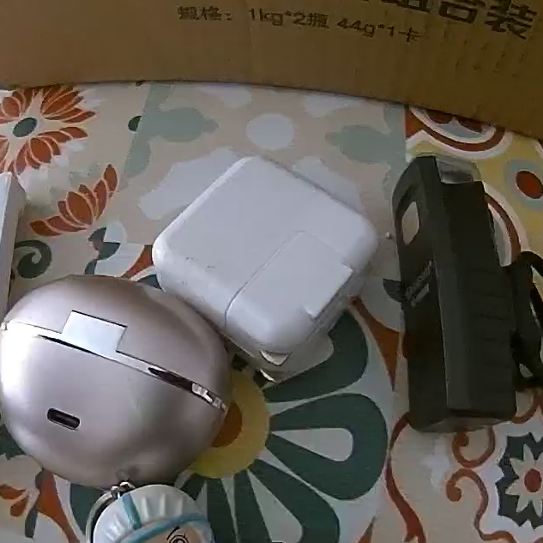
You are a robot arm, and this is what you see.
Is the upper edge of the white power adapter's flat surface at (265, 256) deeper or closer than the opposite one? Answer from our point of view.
Deeper
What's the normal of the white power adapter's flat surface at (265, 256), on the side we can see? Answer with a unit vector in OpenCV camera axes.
(-0.01, -0.47, -0.88)
